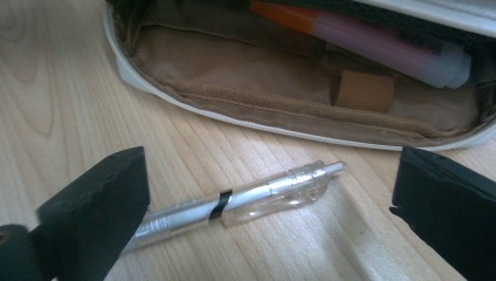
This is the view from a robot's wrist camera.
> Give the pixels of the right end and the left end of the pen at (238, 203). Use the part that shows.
(347, 173) and (120, 235)
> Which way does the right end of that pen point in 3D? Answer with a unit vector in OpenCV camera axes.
(0.96, -0.22, 0.20)
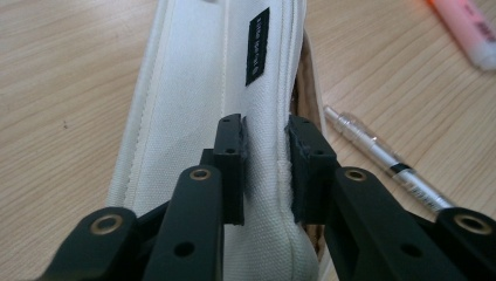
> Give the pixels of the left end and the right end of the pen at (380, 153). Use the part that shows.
(325, 105) and (447, 212)
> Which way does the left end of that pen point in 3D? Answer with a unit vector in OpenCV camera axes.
(-0.64, -0.69, 0.33)
